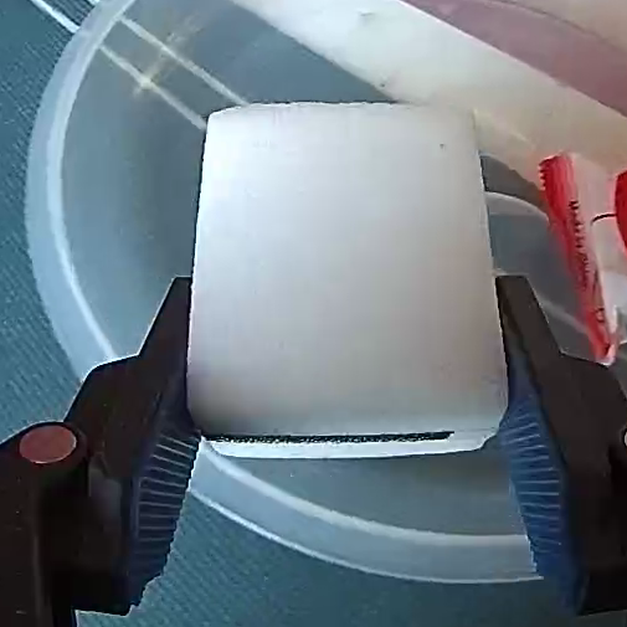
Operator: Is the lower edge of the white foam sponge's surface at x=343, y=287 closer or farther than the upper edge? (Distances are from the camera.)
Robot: Closer.
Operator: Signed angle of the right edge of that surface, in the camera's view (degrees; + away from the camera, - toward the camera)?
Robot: 3
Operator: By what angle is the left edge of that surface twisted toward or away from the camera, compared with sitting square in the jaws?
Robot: 2 degrees toward the camera.
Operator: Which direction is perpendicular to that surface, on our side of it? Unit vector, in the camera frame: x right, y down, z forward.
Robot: (0.01, -0.31, -0.95)
